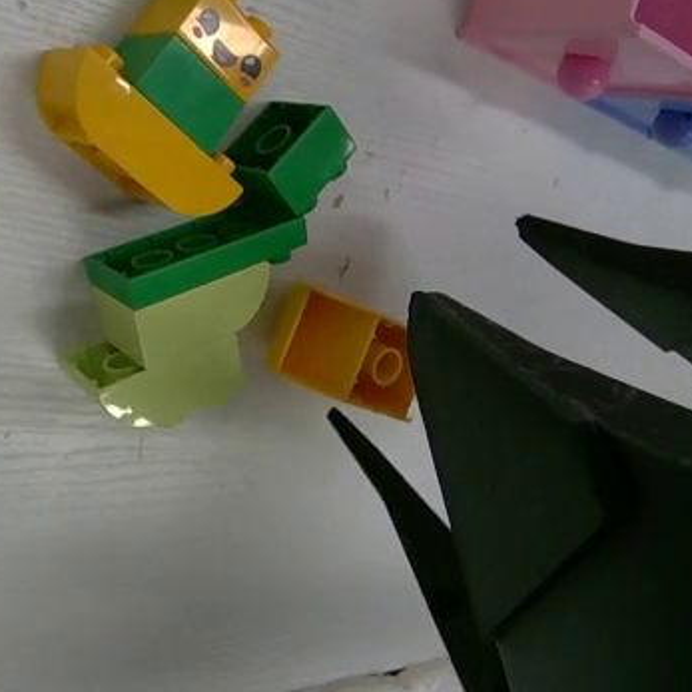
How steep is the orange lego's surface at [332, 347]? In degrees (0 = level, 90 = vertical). 76 degrees
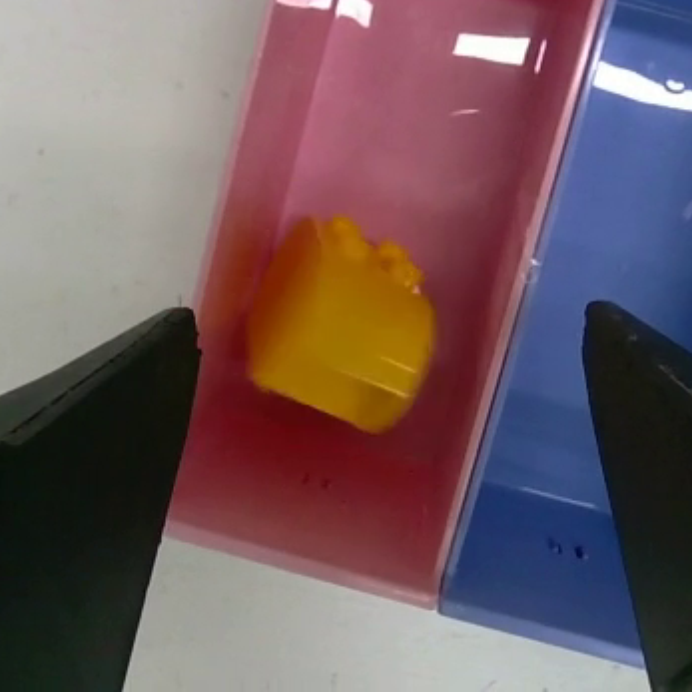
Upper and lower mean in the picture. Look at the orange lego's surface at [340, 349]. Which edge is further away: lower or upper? Lower
